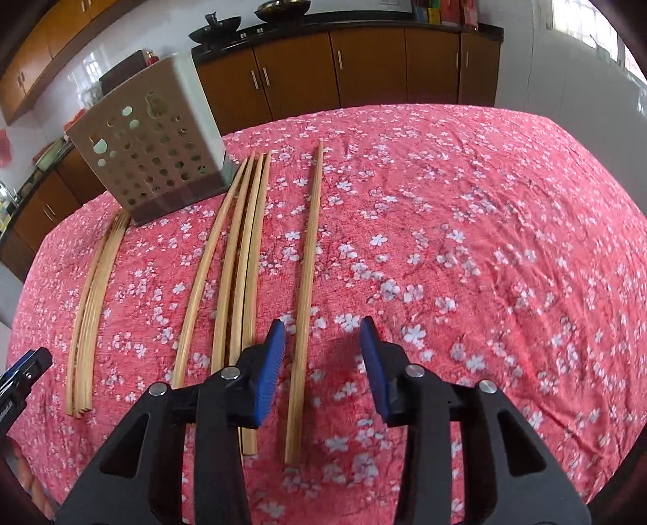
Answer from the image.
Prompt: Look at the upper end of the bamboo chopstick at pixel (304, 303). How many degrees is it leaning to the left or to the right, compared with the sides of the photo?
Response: to the right by 5 degrees

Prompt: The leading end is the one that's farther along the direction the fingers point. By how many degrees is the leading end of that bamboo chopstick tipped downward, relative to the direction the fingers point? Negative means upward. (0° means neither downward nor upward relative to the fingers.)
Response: -40

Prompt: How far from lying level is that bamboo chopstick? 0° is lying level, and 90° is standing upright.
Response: 0 degrees

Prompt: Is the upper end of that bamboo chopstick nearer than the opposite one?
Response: no

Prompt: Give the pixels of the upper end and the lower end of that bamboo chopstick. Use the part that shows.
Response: (322, 140) and (291, 464)

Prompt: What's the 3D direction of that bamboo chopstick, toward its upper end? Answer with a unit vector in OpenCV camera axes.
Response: [0.05, -0.82, 0.57]

